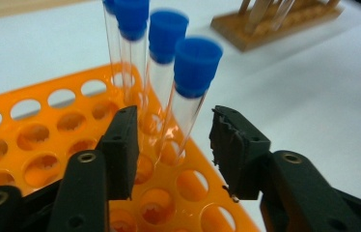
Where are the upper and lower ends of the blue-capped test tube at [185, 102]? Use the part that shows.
[202, 37] and [168, 164]
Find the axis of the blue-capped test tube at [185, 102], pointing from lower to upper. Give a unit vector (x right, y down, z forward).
(0.16, -0.61, -0.78)
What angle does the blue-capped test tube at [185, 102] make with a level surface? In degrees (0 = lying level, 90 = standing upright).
88°
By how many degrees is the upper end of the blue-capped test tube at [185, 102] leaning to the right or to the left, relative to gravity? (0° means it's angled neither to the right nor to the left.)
2° to the left
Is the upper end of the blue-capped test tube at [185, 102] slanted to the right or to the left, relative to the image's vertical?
to the right
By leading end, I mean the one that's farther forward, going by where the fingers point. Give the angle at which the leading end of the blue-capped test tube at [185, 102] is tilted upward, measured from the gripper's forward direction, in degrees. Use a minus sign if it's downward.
-55
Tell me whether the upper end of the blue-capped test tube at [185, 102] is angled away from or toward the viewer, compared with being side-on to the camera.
toward the viewer
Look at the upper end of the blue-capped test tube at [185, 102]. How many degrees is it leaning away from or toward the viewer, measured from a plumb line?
1° away from the viewer
